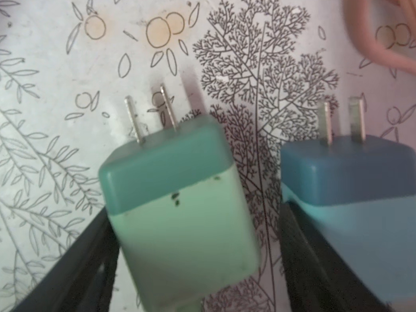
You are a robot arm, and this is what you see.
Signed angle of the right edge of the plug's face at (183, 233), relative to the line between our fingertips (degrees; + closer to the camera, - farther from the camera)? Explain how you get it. Normal (right, down, forward): (0.11, 0.29, -0.95)
Line between the fingertips: (1.00, -0.01, 0.04)
Result: -4
